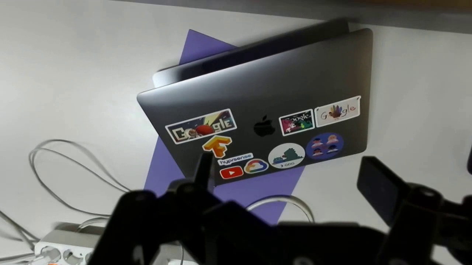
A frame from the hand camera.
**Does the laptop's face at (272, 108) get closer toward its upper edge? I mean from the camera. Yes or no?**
Yes

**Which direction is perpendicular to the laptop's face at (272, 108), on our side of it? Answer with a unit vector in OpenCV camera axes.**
[0.06, 0.62, -0.79]

